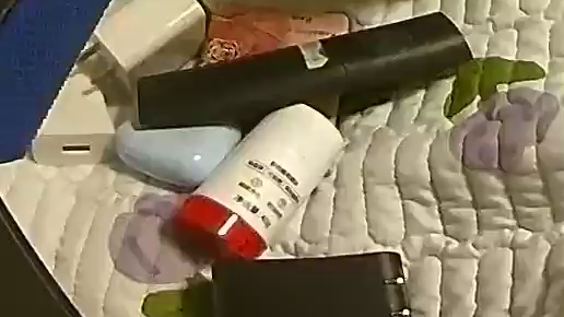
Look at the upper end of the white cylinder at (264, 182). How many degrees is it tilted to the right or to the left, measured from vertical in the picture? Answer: 39° right
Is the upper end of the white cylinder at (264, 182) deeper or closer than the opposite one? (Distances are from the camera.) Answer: Deeper
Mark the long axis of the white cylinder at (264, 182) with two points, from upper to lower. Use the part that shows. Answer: (319, 112) and (208, 250)
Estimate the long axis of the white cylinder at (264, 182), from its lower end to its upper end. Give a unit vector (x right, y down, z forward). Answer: [0.53, -0.72, 0.45]
